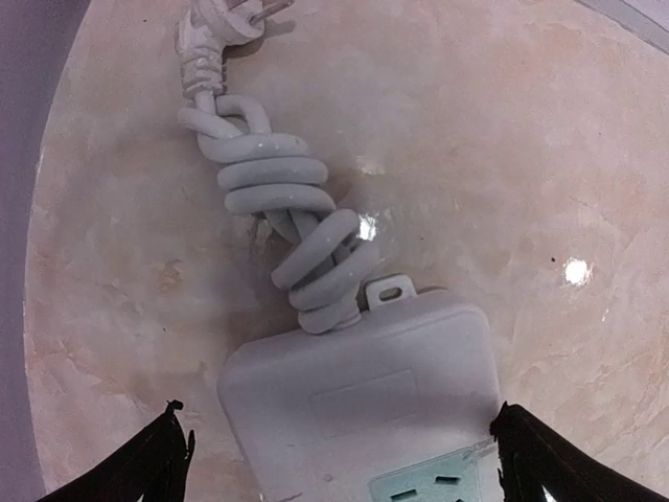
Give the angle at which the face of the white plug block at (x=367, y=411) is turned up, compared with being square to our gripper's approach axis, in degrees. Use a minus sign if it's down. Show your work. Normal (right, down, forward): [-0.01, 0.02, -1.00]
Fingers: [0.00, -0.44, 0.90]
Result: 25
